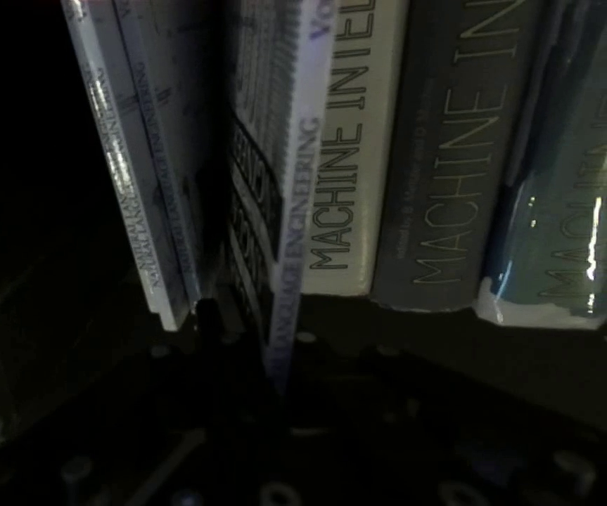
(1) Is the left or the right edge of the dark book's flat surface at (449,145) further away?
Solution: right
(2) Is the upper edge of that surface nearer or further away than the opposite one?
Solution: nearer
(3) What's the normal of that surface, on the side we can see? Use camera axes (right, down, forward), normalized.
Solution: [0.09, 0.48, -0.87]
